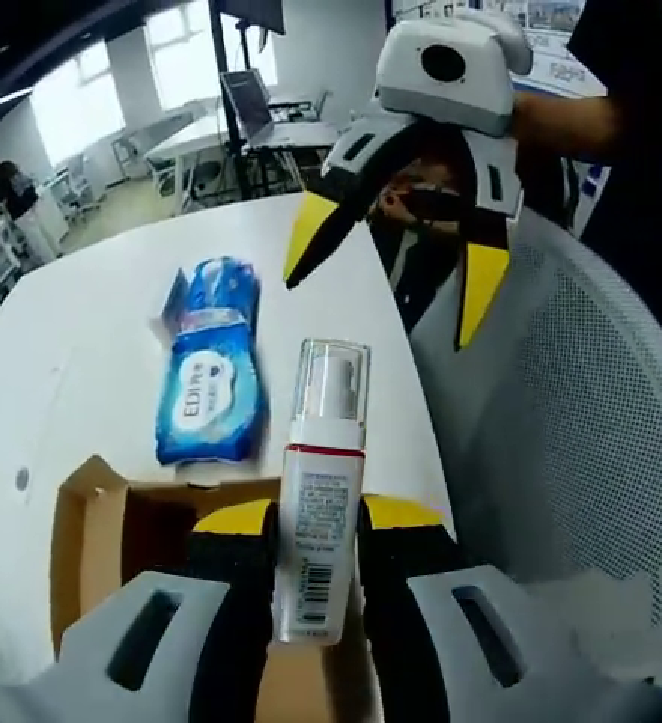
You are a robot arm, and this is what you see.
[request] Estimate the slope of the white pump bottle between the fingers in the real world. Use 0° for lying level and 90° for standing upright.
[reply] 14°
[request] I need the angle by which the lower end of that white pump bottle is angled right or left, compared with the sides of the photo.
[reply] Left by 7°
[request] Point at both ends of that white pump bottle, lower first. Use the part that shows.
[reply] (302, 644) and (338, 340)
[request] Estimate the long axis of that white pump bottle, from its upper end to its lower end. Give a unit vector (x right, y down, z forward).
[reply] x=-0.10, y=0.92, z=-0.38
